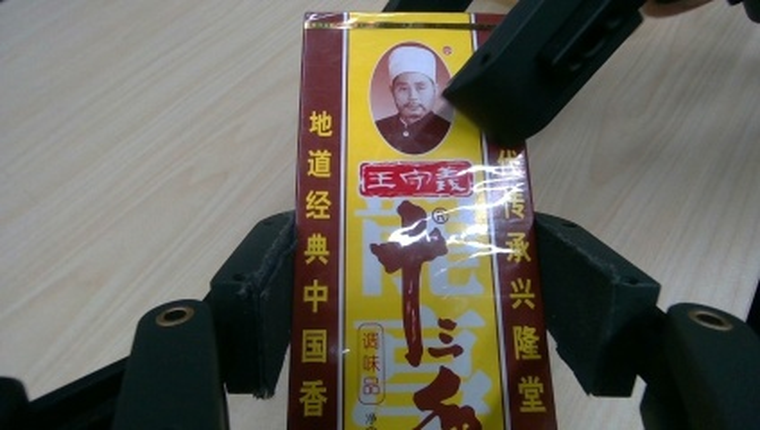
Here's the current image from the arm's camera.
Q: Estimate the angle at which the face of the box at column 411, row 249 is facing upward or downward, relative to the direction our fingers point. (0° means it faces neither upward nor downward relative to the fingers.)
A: Up by 30 degrees
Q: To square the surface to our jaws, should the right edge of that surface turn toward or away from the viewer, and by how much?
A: Turn it toward the viewer by 1 degree
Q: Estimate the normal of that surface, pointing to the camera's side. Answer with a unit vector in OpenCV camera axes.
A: [0.02, -0.22, -0.98]
